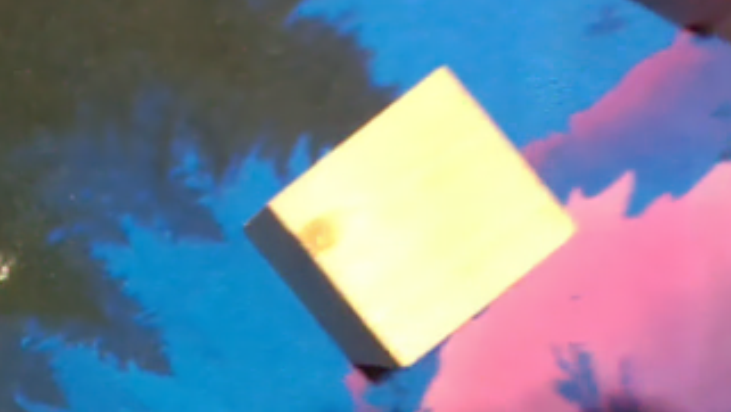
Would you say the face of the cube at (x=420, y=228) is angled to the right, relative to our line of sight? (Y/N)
Y
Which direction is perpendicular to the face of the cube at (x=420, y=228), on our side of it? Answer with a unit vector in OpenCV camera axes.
x=0.25, y=-0.15, z=-0.96
